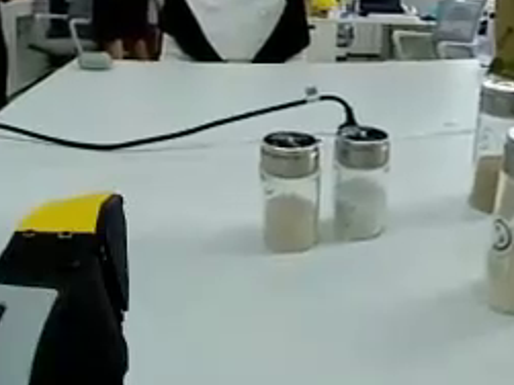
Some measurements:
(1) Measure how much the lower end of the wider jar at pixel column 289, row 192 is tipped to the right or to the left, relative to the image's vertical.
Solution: 0 degrees
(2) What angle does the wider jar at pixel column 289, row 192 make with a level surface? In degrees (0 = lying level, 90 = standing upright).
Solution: 88 degrees
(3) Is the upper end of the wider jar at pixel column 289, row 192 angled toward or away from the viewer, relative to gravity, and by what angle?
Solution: 2 degrees away from the viewer
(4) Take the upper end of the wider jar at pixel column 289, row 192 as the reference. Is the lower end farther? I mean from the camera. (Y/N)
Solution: Y
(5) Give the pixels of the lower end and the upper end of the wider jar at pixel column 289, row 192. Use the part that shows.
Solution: column 289, row 253 and column 289, row 131
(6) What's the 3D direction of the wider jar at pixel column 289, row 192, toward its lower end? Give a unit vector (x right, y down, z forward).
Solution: [0.01, 0.90, 0.43]
